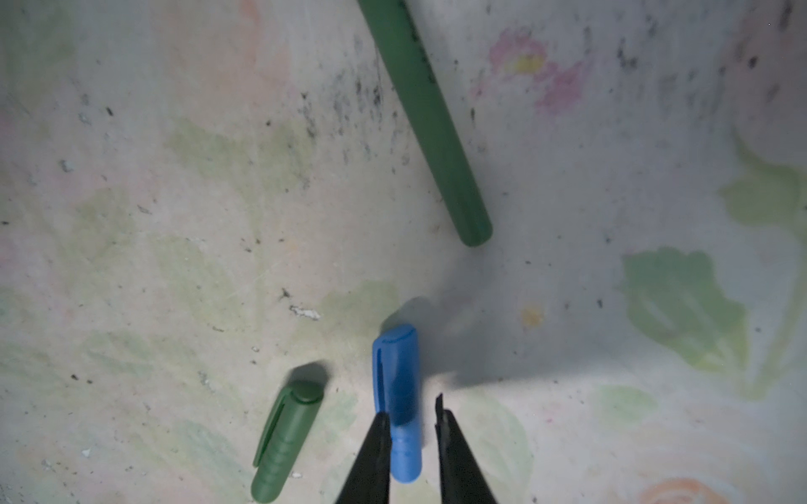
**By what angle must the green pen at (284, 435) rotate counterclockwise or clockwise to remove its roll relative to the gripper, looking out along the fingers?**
turn it counterclockwise by 26 deg

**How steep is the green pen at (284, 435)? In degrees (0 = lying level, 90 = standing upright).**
2 deg

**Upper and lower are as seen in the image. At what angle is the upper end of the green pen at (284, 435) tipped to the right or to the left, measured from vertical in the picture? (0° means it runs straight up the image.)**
to the right by 22 deg

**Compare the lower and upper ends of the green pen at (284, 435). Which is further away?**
the lower end

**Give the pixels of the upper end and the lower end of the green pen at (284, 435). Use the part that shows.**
(306, 379) and (258, 502)

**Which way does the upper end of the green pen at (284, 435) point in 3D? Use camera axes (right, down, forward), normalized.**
(0.42, -0.87, -0.25)

